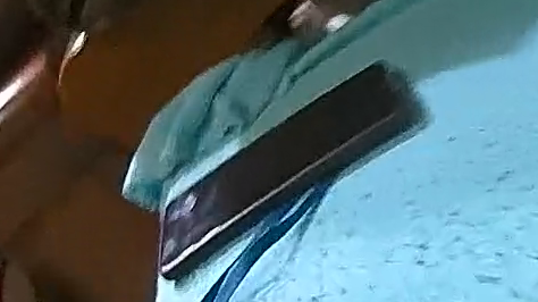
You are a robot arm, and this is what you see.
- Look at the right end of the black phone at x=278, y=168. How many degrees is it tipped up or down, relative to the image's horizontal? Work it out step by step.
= Ends: right x=410, y=86; left x=151, y=257
Result: 33° up
